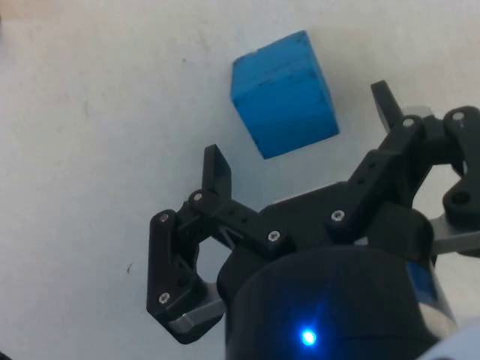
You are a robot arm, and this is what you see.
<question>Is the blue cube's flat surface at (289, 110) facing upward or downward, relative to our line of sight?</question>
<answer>down</answer>
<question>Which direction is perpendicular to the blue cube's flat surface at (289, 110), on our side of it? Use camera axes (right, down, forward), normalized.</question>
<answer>x=-0.03, y=0.63, z=-0.78</answer>
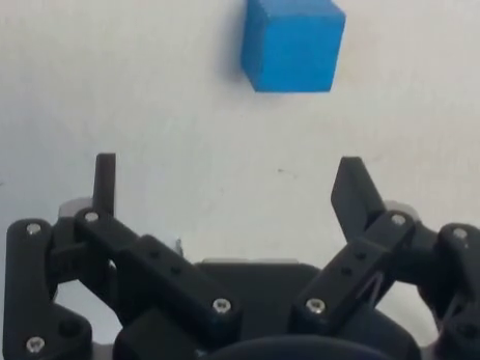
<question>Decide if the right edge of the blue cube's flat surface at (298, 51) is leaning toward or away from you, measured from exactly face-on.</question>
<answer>away</answer>
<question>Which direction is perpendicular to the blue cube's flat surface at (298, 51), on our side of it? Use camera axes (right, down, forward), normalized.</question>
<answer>x=0.21, y=0.50, z=-0.84</answer>
